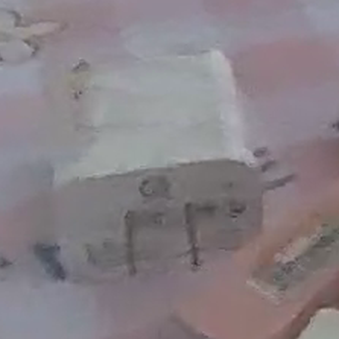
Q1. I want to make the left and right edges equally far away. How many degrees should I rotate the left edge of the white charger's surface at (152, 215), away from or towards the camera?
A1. 0 deg

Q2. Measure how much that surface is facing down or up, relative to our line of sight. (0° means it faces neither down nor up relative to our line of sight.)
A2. down by 27 deg

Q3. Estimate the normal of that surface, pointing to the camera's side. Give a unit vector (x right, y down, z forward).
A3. (0.01, 0.41, -0.91)

